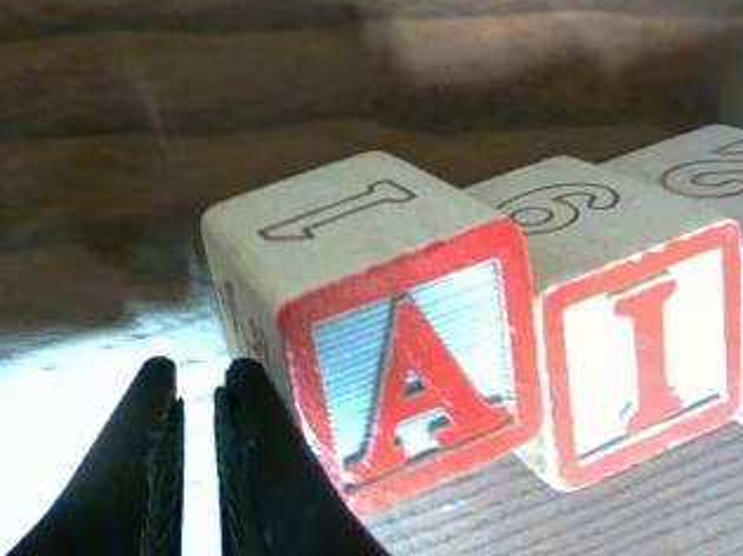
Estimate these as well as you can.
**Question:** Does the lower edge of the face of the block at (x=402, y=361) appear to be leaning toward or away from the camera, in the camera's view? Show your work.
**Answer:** Normal (right, down, forward): [0.44, 0.35, -0.83]
Result: Away.

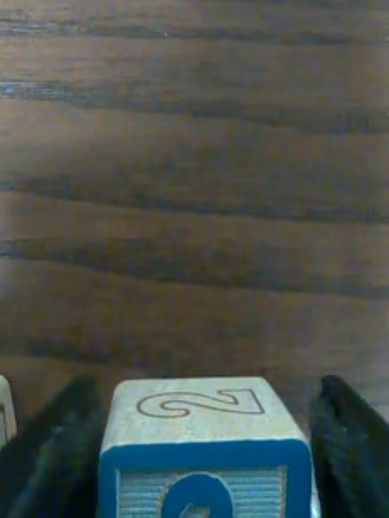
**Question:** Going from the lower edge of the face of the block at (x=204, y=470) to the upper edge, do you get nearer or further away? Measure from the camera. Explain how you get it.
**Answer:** Normal (right, down, forward): [0.06, 0.10, -0.99]
Result: Nearer.

